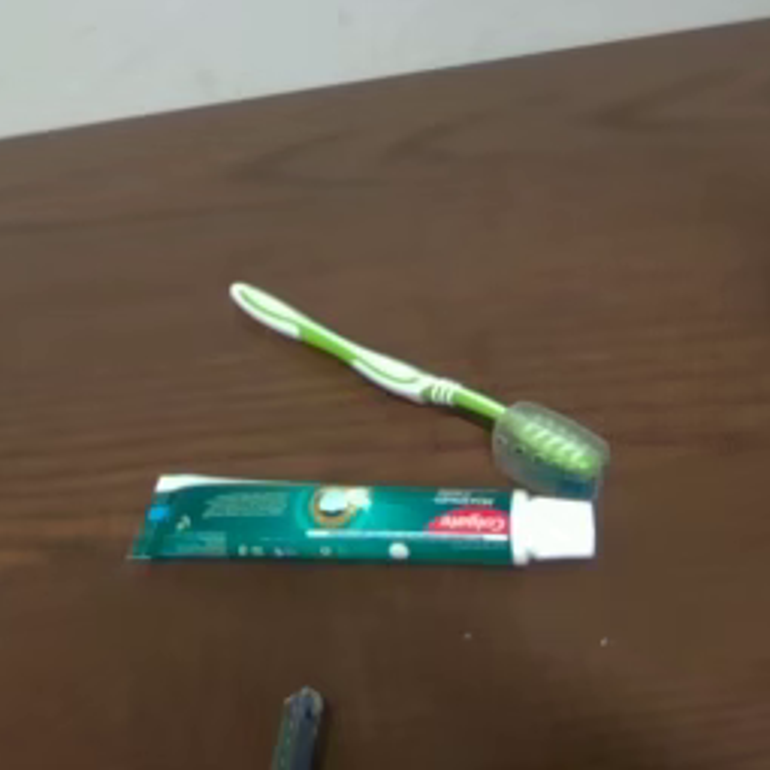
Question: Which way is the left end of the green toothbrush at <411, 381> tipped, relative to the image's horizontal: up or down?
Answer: Up.

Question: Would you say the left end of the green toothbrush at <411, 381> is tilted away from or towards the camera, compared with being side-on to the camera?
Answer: Away from the camera.

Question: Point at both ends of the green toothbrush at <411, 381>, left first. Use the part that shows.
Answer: <229, 291> and <603, 474>

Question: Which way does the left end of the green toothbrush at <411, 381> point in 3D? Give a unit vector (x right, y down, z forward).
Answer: [-0.68, -0.34, 0.65]

